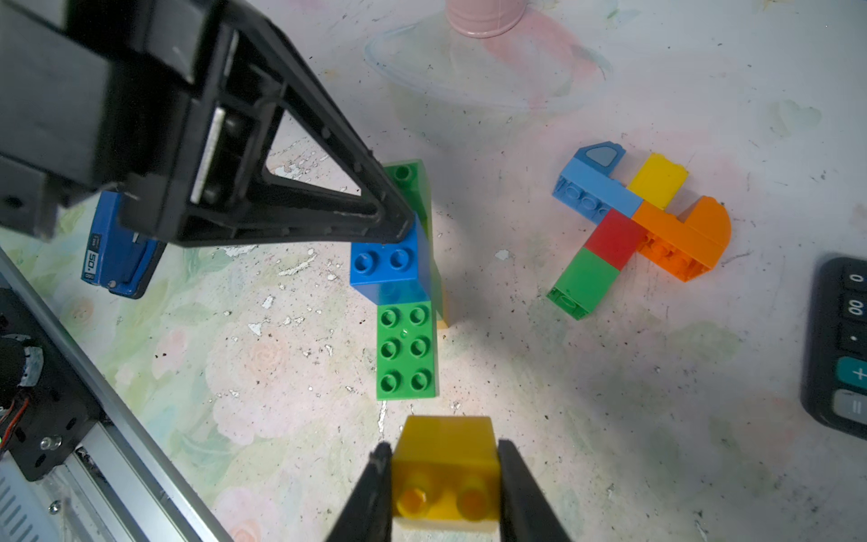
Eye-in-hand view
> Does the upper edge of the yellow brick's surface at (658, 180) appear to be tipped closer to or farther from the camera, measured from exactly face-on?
farther from the camera
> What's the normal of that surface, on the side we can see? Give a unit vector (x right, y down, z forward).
(-0.16, -0.32, -0.93)
